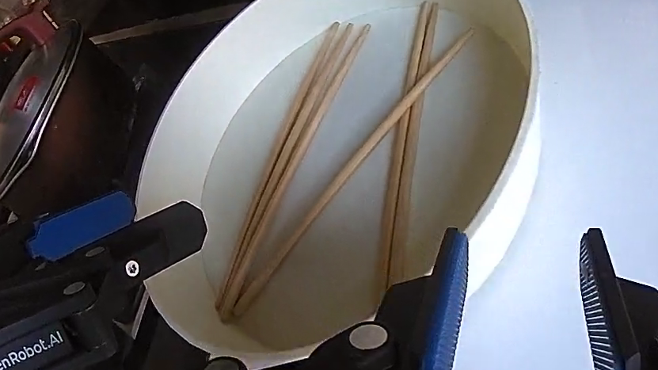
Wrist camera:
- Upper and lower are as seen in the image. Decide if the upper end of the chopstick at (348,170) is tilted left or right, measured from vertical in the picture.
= right
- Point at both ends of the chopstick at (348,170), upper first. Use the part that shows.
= (471,30) and (235,315)
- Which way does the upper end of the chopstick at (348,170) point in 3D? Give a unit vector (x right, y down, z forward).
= x=0.65, y=-0.76, z=-0.02
